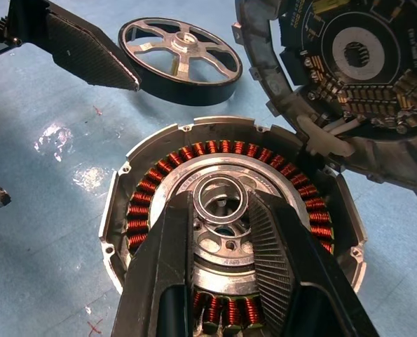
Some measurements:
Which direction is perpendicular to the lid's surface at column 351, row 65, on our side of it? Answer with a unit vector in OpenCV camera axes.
[-0.79, 0.58, -0.21]
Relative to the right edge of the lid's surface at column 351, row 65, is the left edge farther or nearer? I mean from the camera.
Farther.
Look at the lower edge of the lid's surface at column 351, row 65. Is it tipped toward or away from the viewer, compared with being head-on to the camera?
Away from the viewer.
